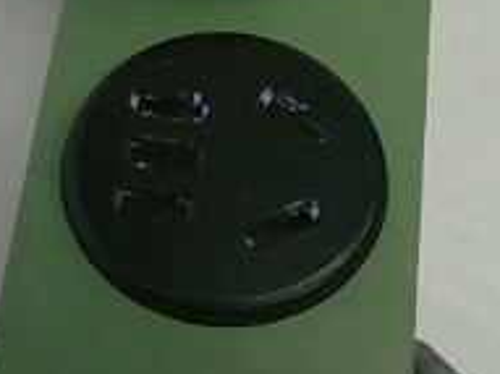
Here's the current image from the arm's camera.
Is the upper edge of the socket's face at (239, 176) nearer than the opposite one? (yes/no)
No
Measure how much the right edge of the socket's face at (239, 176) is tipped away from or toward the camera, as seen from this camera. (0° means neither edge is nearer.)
4° away
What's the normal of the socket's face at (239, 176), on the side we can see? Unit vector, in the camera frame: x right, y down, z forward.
x=0.06, y=-0.46, z=-0.88
